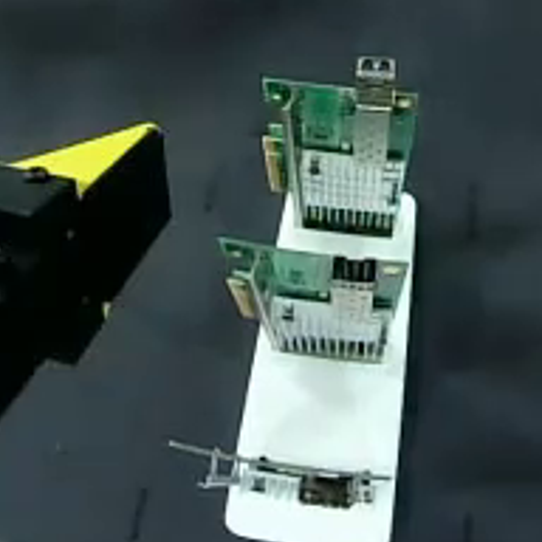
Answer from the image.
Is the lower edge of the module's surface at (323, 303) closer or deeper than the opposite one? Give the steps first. Normal (right, down, forward): x=-0.15, y=0.91, z=-0.39
Result: deeper
